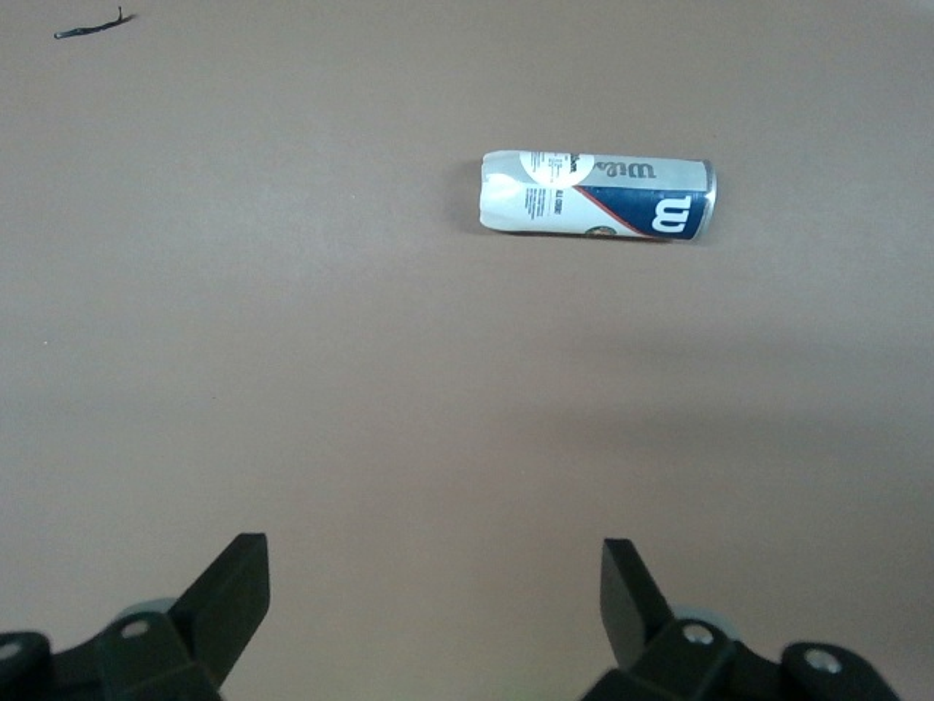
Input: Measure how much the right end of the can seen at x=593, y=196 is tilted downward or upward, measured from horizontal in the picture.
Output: 2° down
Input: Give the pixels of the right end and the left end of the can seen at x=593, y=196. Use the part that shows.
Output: x=714, y=202 and x=480, y=192
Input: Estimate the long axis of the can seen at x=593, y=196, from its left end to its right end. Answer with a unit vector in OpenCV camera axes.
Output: (1.00, 0.05, -0.06)
